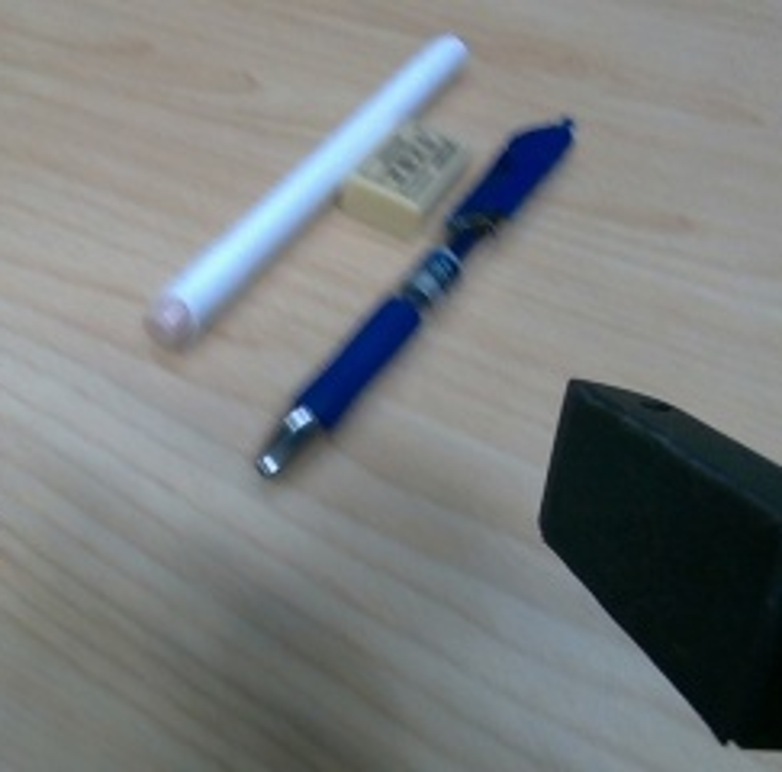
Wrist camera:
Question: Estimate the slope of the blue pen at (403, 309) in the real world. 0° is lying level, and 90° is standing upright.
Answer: 0 degrees

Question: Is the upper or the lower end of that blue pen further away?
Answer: upper

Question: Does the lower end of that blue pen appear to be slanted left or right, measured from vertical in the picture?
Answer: left

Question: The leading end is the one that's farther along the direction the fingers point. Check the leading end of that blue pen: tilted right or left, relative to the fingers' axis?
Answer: right

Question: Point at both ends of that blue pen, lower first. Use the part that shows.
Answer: (263, 475) and (565, 116)

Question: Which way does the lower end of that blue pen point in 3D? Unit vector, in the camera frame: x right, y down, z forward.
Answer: x=-0.50, y=0.65, z=-0.57

